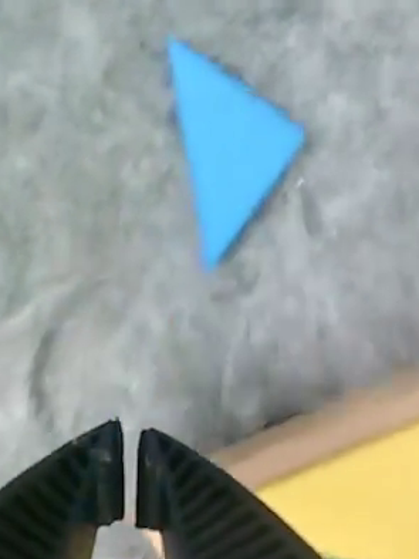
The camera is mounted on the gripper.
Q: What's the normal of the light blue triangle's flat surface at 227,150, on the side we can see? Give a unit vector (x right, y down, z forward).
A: x=0.05, y=0.20, z=-0.98
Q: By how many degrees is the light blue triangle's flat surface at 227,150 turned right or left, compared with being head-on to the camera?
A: 4° right
